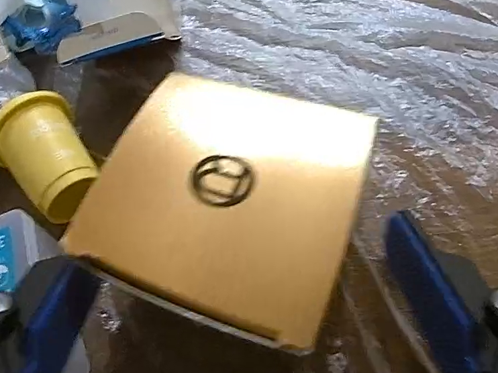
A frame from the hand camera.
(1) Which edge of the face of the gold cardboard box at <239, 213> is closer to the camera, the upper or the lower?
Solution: Lower.
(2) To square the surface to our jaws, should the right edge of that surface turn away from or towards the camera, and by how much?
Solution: Turn it 5 deg away from the camera.
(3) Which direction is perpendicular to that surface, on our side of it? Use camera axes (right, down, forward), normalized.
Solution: (-0.09, -0.49, -0.87)
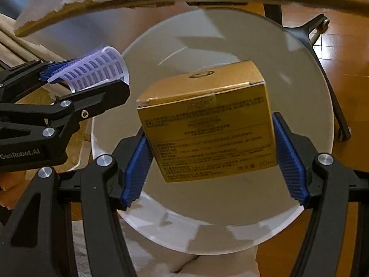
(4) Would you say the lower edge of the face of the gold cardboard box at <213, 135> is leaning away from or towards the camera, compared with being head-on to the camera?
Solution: Away.
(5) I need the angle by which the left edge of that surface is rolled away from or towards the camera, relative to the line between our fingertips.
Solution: 1 deg away.
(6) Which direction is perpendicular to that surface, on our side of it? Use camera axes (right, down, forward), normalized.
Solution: (-0.15, 0.52, -0.84)
